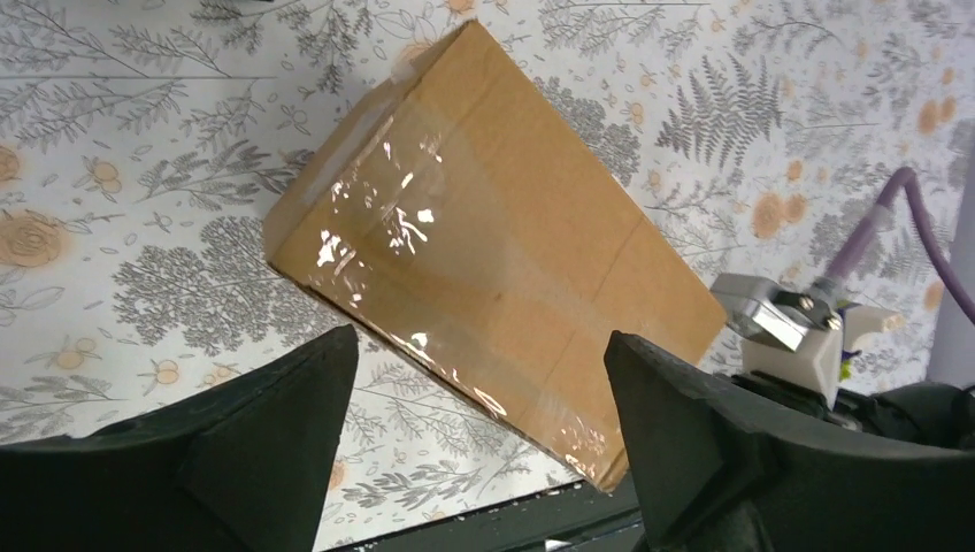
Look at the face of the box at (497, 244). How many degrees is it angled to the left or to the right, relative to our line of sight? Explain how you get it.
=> Normal (right, down, forward): (0.41, 0.19, -0.89)
Result: 26 degrees right.
